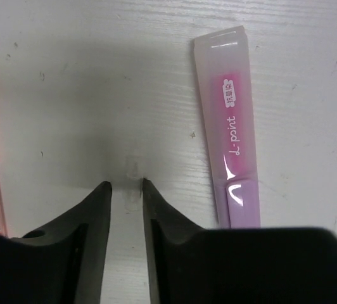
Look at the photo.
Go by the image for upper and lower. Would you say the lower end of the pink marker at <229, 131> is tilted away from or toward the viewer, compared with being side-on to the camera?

Away.

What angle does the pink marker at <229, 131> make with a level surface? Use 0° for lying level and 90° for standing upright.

5°.

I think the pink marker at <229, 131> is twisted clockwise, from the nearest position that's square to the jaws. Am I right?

No.

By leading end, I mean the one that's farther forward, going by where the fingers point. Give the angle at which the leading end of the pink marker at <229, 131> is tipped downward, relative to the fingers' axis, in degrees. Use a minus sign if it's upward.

-58

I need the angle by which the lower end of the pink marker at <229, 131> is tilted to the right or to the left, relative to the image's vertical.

Right by 7°.

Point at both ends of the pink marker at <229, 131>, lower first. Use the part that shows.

<241, 227> and <216, 32>

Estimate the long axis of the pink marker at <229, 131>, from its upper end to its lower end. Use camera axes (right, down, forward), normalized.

(0.19, 0.93, 0.32)

